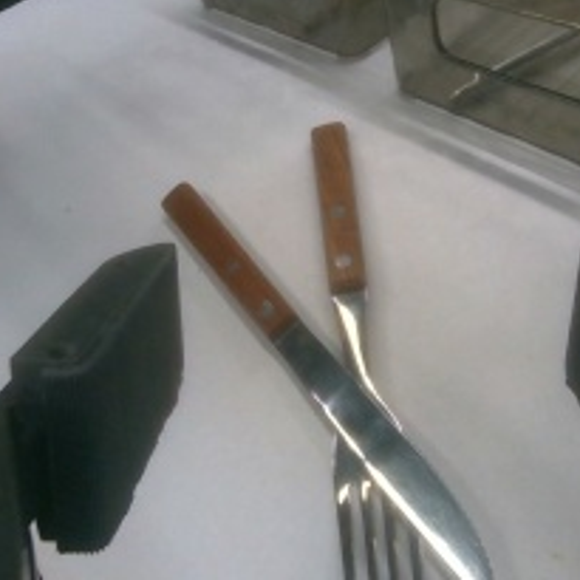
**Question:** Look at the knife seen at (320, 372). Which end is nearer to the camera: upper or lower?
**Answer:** lower

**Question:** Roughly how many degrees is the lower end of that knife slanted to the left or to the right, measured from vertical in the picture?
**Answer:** right by 39°

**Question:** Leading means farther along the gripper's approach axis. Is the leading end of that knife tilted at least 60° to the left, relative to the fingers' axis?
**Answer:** no

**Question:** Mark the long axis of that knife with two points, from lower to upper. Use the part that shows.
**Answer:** (488, 578) and (172, 190)

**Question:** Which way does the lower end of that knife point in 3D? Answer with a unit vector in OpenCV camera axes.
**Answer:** x=0.54, y=0.63, z=-0.56

